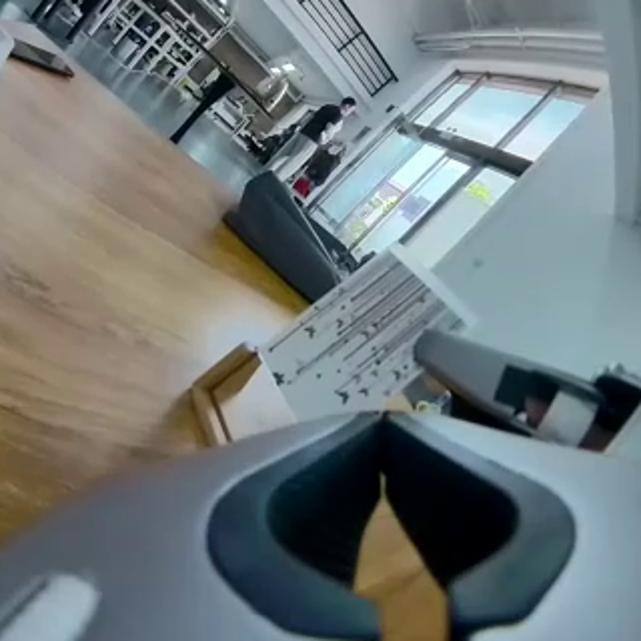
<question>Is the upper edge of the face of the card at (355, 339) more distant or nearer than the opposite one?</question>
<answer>more distant</answer>
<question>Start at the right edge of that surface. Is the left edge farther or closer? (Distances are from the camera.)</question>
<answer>farther</answer>
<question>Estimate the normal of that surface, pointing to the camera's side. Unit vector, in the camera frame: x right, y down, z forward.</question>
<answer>(-0.35, -0.29, -0.89)</answer>
